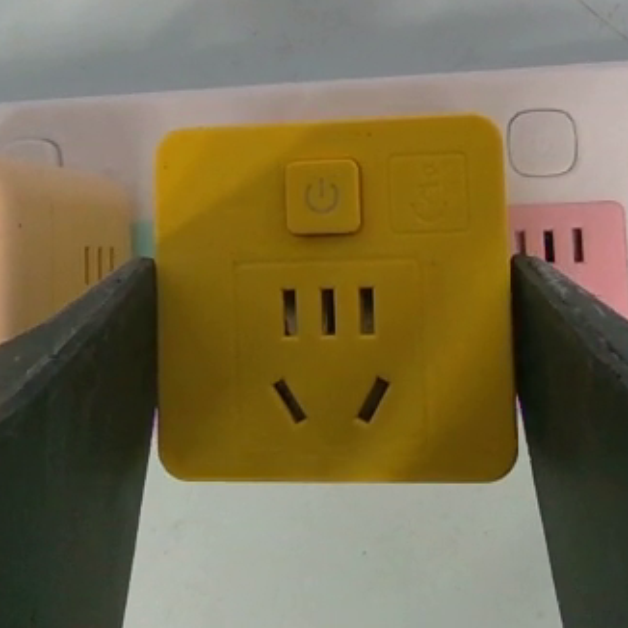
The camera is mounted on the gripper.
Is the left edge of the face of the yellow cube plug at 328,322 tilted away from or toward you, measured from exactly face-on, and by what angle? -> away from me by 6°
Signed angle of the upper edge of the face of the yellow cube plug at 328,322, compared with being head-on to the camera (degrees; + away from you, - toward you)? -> -2
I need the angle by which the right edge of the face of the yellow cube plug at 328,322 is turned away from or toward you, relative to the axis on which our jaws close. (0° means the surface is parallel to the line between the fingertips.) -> toward me by 5°
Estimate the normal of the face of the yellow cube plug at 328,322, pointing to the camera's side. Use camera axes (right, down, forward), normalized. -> (-0.12, 0.03, -0.99)
